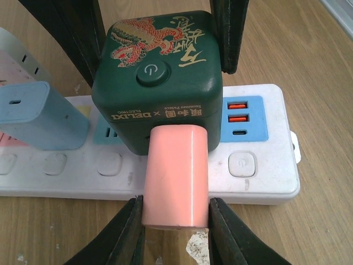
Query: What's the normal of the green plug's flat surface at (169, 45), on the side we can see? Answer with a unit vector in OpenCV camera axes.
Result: [-0.15, -0.45, -0.88]
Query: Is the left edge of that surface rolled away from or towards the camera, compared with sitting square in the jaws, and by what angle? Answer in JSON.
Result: {"direction": "away", "degrees": 8}
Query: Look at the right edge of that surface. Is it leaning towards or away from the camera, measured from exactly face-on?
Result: towards
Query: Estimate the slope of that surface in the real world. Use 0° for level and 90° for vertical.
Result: 2°
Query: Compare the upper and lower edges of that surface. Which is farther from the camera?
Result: the upper edge
